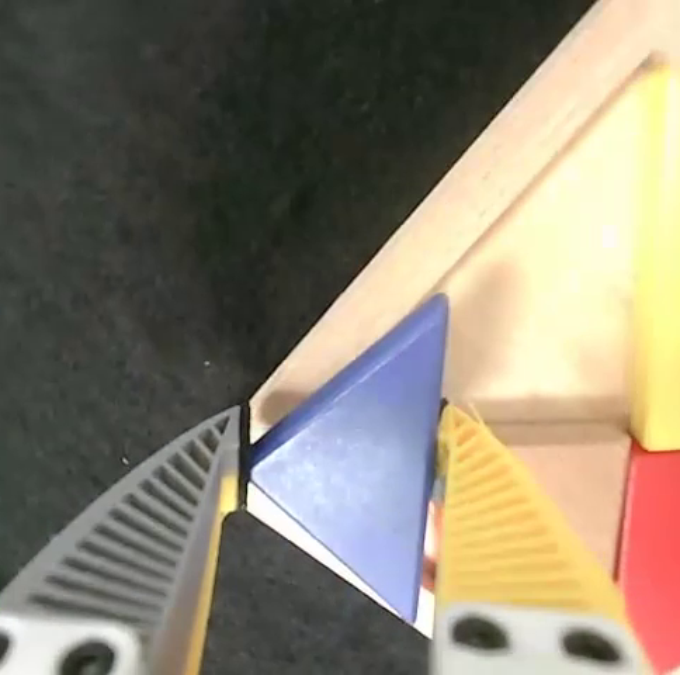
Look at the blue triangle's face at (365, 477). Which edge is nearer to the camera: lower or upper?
Upper
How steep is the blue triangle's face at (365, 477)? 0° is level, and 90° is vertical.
5°
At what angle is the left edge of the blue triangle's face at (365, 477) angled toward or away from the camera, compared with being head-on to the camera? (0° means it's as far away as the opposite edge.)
4° toward
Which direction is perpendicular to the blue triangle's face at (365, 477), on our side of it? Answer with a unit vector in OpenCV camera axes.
[0.03, 0.36, -0.93]
